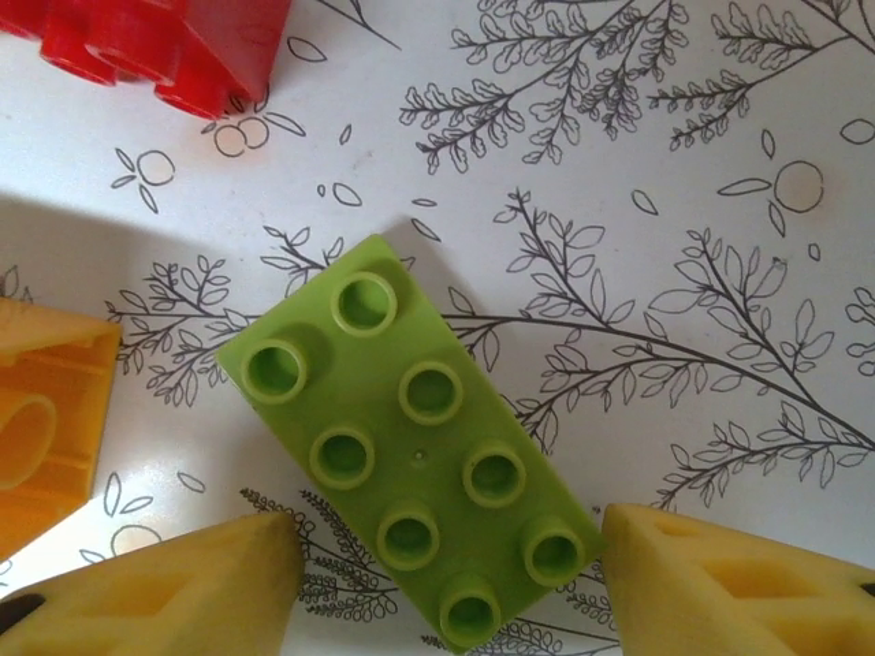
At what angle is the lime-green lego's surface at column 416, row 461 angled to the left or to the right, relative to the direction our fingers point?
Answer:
5° right
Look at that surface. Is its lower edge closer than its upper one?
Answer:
No
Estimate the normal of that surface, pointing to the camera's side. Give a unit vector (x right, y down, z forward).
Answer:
x=0.08, y=0.11, z=-0.99
